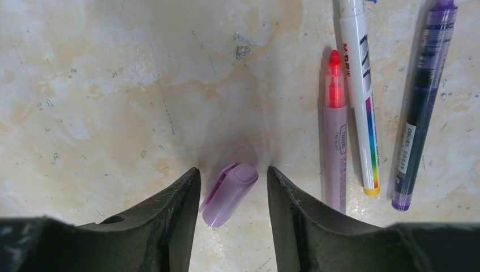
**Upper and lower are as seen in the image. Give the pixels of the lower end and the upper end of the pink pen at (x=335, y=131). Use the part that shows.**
(x=336, y=212) and (x=333, y=50)

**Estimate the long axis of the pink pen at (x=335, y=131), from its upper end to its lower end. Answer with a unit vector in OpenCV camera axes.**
x=0.20, y=0.87, z=0.45

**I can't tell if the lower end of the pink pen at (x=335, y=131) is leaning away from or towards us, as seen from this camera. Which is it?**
Away from us

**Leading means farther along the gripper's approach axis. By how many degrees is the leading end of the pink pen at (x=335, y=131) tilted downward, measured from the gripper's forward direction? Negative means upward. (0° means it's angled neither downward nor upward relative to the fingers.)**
-68

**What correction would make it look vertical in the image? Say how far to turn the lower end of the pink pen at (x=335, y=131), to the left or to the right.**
Turn it to the left by 1 degree

